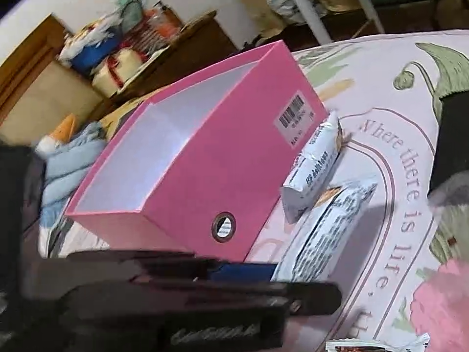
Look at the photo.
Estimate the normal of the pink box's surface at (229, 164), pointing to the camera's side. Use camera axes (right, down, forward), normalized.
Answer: [0.61, 0.00, -0.80]
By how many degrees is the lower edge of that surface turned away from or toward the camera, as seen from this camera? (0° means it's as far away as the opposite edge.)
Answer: 2 deg toward
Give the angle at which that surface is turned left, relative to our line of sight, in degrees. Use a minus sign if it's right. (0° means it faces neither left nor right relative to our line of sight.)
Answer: -36
